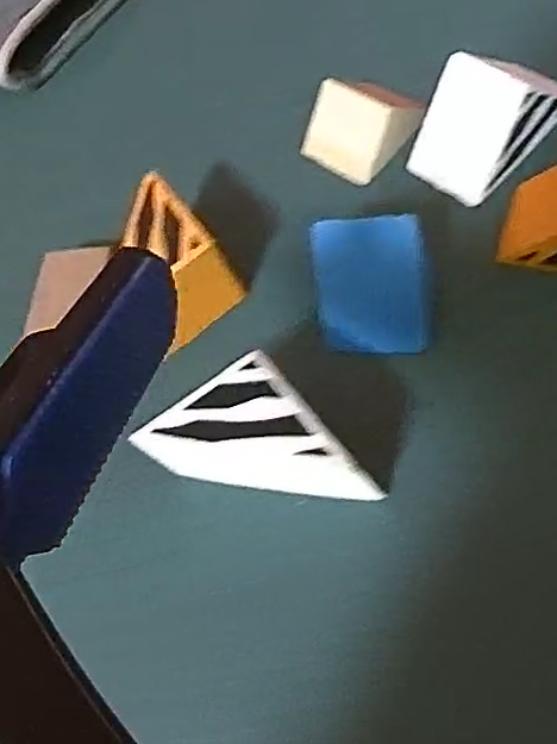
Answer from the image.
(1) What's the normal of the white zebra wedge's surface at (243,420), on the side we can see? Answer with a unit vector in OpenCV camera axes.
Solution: [-0.32, -0.37, -0.87]
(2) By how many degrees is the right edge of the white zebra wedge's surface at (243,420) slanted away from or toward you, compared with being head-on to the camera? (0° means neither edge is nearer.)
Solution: toward by 23 deg
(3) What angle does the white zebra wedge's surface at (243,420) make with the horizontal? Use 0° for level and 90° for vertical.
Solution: 2 deg
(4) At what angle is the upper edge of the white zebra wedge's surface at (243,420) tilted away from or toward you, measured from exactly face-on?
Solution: away by 20 deg
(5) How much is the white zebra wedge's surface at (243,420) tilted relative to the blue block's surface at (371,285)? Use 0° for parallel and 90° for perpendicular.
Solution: 41 deg
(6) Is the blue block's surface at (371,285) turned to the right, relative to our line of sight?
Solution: no
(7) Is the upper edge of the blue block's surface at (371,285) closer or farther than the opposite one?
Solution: closer
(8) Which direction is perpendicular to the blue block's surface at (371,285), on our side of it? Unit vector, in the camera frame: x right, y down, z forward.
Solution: [-0.37, 0.32, -0.87]
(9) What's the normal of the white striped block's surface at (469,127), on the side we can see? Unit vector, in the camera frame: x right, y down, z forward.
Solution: [-0.68, 0.25, -0.69]
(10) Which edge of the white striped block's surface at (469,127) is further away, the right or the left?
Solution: left
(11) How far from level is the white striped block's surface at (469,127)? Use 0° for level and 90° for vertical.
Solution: 45 deg
